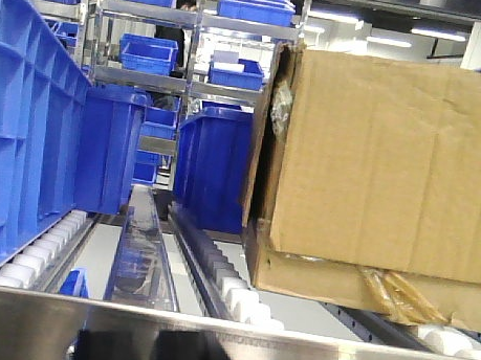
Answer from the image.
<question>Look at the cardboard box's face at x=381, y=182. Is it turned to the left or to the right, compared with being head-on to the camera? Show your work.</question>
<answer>Normal (right, down, forward): x=0.14, y=0.01, z=-0.99
Result: right</answer>
